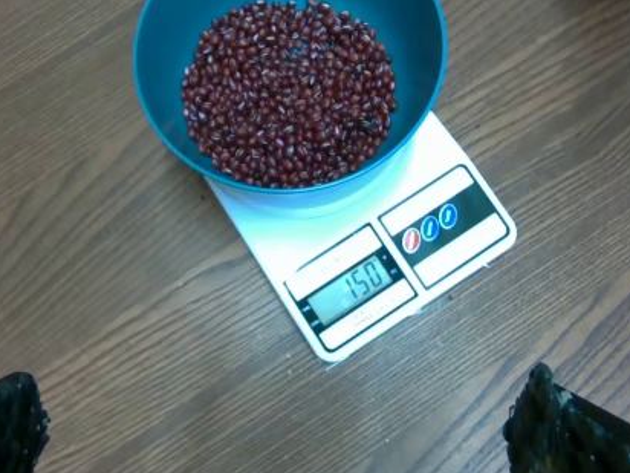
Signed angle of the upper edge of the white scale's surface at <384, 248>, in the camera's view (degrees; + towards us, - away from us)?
-6
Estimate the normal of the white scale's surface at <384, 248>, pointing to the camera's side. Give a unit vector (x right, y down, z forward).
(0.03, -0.14, -0.99)
